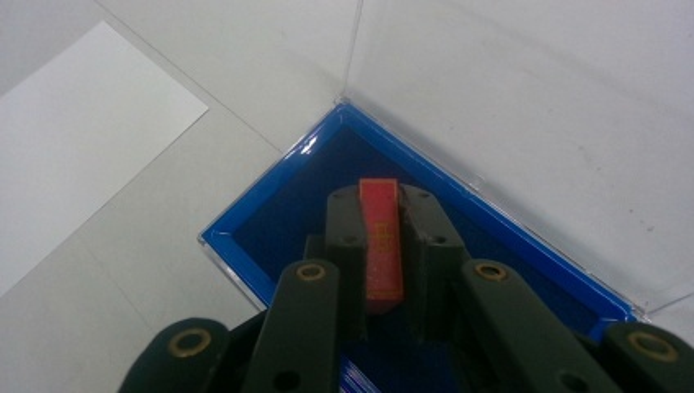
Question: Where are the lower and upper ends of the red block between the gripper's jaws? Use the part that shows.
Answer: (x=386, y=313) and (x=380, y=178)

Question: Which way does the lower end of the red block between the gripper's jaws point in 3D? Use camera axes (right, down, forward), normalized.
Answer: [-0.01, 0.89, -0.46]

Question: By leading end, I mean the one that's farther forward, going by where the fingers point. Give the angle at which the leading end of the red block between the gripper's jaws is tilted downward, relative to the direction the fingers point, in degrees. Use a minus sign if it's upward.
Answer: -45

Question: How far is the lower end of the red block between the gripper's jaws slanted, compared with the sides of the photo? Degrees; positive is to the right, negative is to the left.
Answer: 2

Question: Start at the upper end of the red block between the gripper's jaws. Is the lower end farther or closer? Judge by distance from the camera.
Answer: Closer

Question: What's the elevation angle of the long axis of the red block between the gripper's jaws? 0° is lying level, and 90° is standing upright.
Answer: 6 deg

